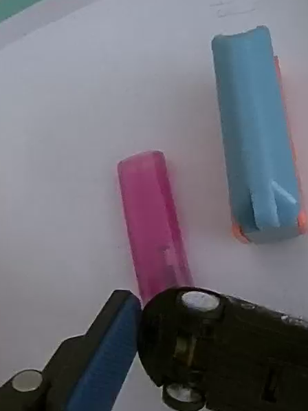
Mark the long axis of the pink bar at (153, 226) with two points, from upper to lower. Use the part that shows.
(140, 152) and (168, 299)
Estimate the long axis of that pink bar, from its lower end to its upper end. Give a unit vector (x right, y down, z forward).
[-0.17, -0.94, 0.29]
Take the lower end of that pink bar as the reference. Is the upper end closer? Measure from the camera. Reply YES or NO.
NO
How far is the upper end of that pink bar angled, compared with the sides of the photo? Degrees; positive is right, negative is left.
-11
